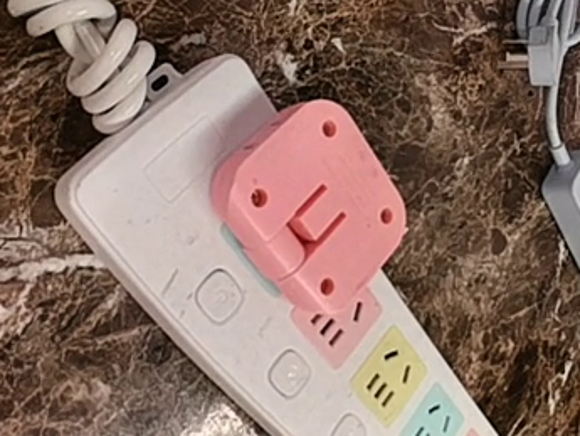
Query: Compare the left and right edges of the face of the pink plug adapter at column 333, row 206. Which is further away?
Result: Right
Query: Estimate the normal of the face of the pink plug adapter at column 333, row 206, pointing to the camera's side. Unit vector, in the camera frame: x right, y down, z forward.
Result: [0.53, 0.03, -0.85]
